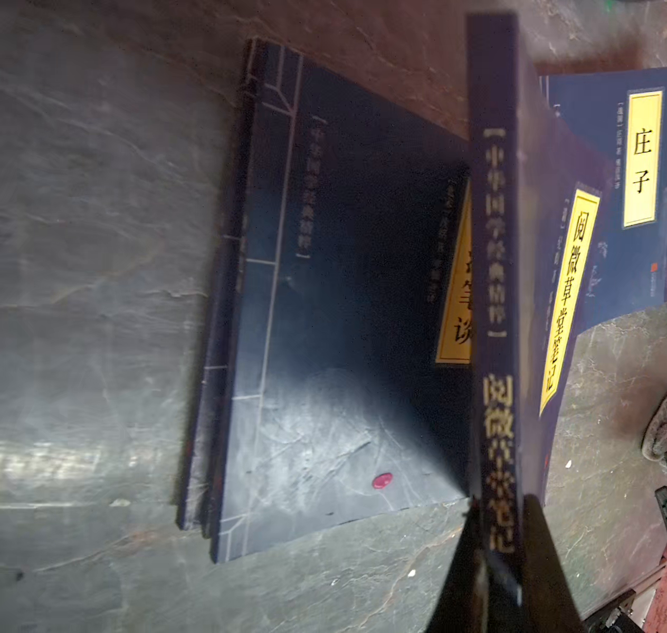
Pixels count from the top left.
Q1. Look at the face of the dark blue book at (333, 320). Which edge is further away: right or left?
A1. the right edge

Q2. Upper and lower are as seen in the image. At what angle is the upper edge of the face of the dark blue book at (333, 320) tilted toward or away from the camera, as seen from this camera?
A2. 16° toward the camera

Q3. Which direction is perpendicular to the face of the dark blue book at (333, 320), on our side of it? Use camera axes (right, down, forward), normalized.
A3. x=0.28, y=0.26, z=-0.93

